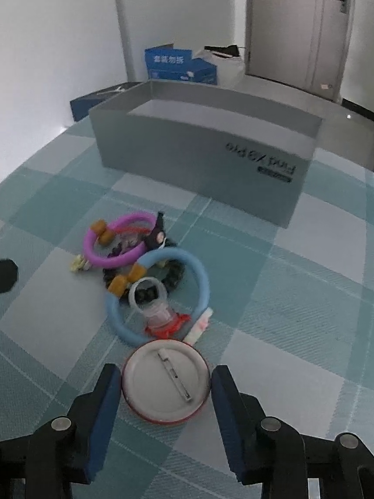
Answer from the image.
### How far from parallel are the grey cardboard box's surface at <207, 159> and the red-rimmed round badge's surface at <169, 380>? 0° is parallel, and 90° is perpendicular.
88 degrees

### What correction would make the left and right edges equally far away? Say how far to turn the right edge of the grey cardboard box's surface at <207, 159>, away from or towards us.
Turn it 30 degrees away from us

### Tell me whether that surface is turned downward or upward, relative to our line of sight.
Downward

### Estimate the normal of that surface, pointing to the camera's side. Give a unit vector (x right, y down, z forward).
[-0.49, 0.69, -0.54]

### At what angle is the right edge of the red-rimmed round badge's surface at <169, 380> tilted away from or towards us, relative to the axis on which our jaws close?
1 degree towards us

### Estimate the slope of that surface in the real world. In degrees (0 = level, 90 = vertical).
6 degrees

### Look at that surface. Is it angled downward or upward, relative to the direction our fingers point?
Upward

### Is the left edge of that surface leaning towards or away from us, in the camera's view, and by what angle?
0 degrees

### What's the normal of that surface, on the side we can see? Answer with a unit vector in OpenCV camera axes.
[0.06, -0.55, -0.83]

